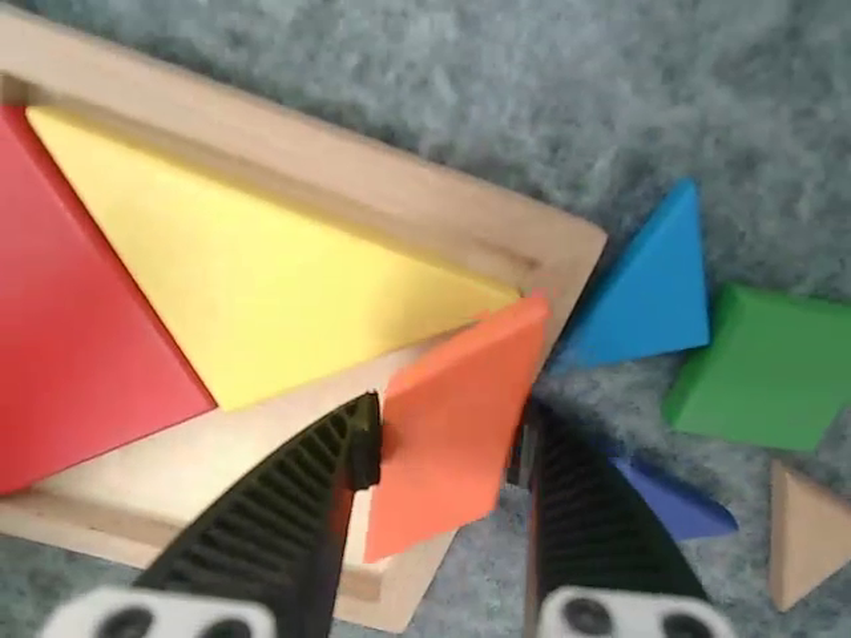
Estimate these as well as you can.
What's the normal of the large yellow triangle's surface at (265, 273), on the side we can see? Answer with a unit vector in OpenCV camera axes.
(-0.03, 0.44, -0.90)
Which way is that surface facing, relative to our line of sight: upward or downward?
down
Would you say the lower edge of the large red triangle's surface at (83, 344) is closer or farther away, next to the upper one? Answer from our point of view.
farther away
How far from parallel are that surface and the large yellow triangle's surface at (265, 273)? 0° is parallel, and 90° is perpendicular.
1 deg
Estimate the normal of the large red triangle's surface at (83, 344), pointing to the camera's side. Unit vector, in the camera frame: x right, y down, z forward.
(-0.05, 0.44, -0.90)
